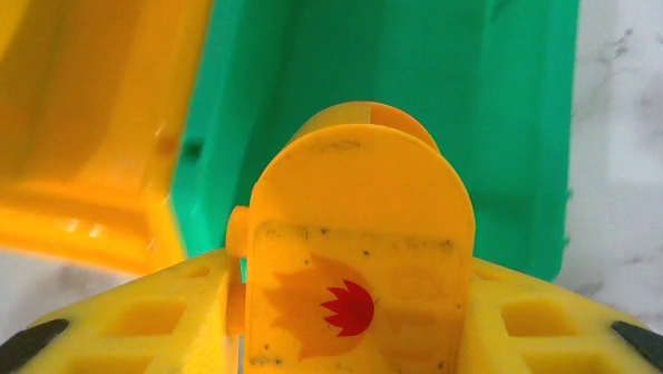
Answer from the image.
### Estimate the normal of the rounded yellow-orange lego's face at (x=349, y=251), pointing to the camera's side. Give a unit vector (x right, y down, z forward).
[-0.07, 0.24, -0.97]

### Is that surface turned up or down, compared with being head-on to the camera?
down

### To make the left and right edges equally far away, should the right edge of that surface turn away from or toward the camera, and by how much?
turn it 2° away from the camera

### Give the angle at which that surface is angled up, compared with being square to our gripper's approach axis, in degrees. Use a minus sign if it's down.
21

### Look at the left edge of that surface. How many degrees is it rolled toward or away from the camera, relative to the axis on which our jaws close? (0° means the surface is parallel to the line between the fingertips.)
3° away

